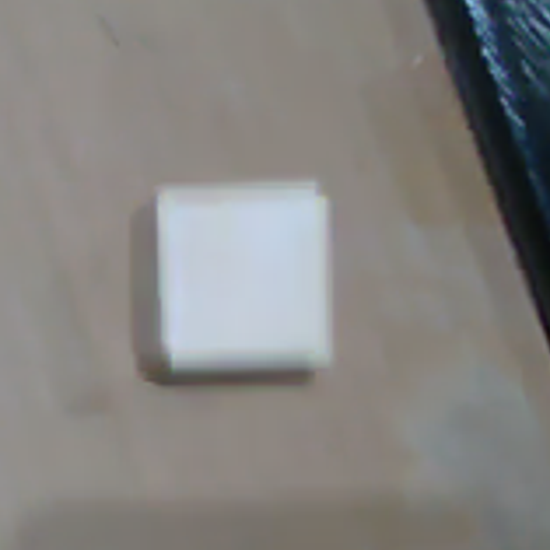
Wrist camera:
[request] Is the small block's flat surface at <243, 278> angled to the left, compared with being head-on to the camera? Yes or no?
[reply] no
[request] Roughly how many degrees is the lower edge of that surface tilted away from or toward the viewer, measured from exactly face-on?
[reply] toward by 6 degrees
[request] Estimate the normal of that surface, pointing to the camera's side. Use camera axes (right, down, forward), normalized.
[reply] [0.28, -0.11, -0.96]
